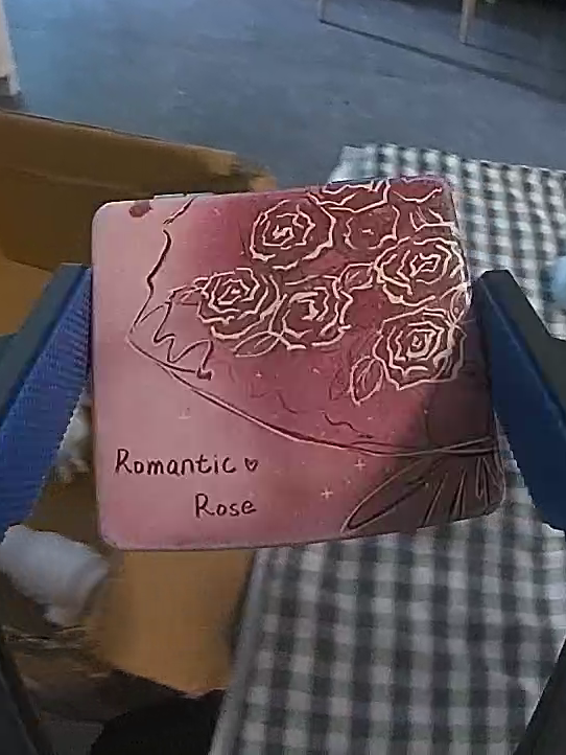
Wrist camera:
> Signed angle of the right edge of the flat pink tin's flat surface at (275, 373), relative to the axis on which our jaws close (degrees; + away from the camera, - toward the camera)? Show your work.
Normal (right, down, forward): (-0.03, -0.12, -0.99)
Line between the fingertips: (1.00, 0.00, 0.02)
Result: -2
